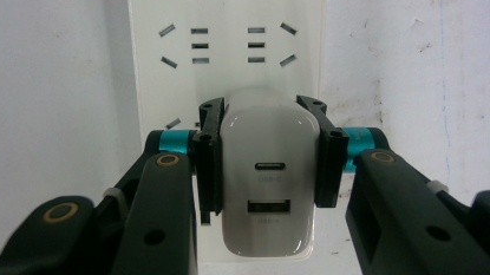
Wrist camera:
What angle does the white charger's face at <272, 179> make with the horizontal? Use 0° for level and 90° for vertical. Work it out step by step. Normal (right, down, forward): [0.03, 0.30, -0.96]
Up: [0.03, 0.23, -0.97]
Result: 4 deg
